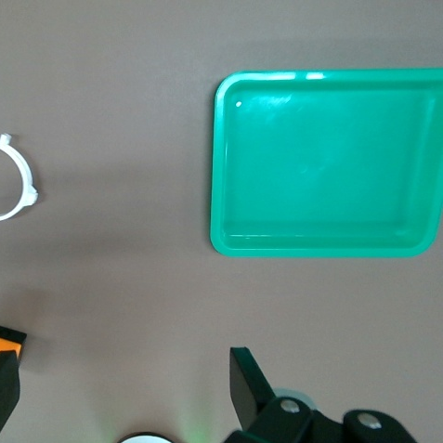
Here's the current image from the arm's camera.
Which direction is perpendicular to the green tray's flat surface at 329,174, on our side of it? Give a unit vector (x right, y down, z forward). [0.15, 0.26, -0.95]
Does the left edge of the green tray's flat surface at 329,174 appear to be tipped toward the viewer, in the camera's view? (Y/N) Y
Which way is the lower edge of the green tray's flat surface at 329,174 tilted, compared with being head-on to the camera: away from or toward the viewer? Away from the viewer.
